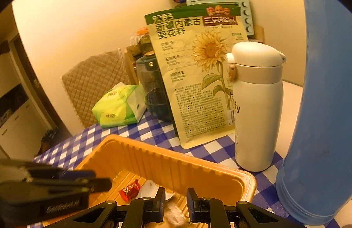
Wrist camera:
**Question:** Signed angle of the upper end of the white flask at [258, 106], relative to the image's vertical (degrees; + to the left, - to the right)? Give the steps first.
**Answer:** Ends: upper [256, 41]; lower [251, 171]
Result: -2

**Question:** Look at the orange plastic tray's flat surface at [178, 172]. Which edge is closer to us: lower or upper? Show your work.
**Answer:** Normal (right, down, forward): [-0.57, 0.31, -0.76]
Result: upper

